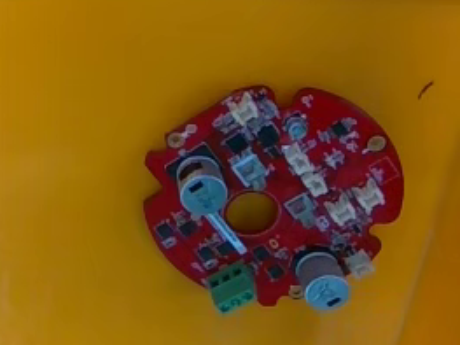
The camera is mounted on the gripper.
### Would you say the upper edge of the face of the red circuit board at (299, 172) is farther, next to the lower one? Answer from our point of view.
nope

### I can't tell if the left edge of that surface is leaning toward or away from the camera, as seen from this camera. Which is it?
toward

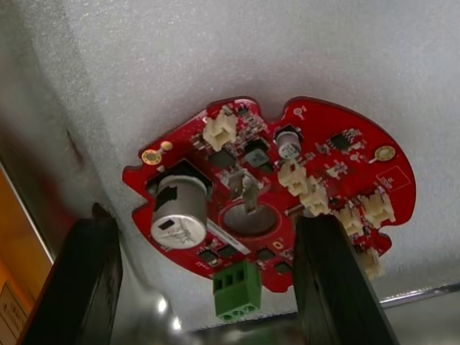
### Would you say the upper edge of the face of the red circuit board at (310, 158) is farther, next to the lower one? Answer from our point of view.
nope

